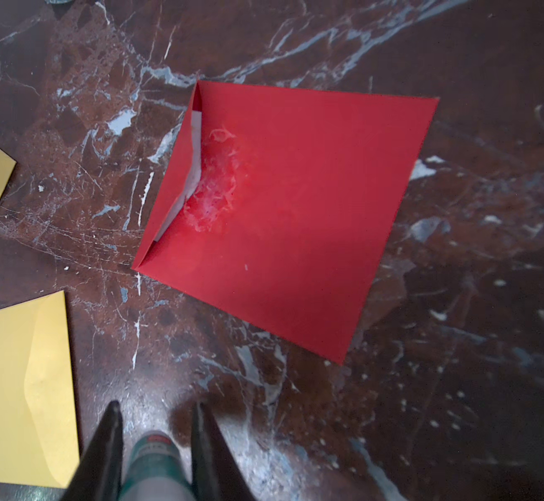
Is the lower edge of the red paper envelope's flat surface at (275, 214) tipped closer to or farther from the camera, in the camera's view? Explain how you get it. Normal (right, down, forward): [-0.05, -0.15, -0.99]
Result: Closer.
